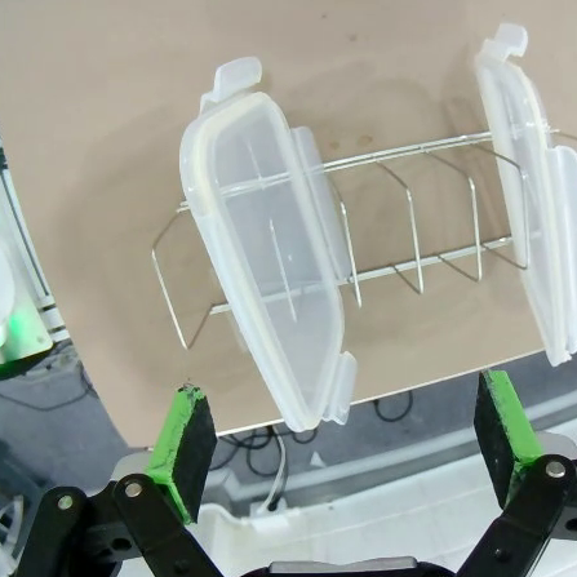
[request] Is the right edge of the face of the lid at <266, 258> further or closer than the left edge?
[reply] further
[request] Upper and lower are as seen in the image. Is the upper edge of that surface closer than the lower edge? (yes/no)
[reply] no
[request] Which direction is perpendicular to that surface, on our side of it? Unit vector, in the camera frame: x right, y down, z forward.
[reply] [0.94, -0.18, -0.28]
